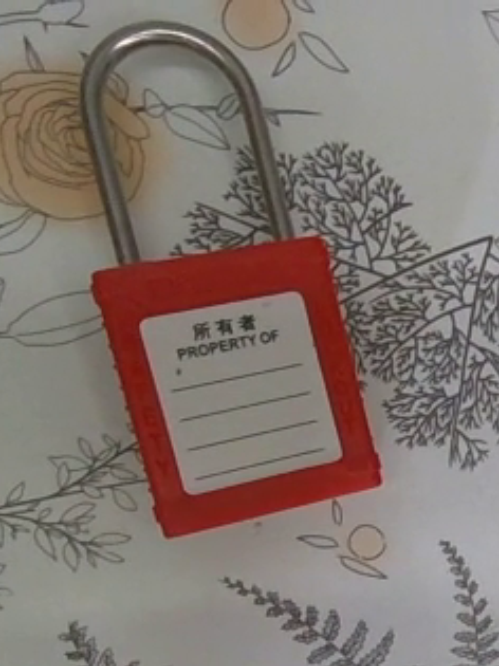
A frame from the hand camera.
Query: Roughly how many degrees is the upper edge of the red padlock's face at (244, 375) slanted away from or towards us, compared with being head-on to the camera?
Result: away by 6°
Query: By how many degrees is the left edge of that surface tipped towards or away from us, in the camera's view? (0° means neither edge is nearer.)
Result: 0°
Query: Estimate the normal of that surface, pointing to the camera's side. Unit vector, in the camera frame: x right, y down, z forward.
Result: x=0.00, y=-0.15, z=-0.99
